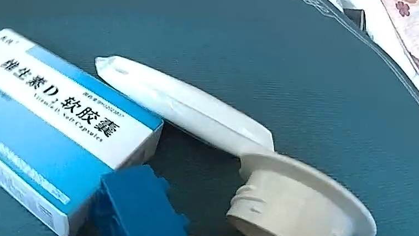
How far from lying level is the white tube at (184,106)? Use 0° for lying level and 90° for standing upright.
4°
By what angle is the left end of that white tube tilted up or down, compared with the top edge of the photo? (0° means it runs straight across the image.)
up by 29°
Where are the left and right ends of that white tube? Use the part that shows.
(95,60) and (270,156)
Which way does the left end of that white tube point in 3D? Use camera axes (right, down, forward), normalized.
[-0.87, -0.48, 0.01]
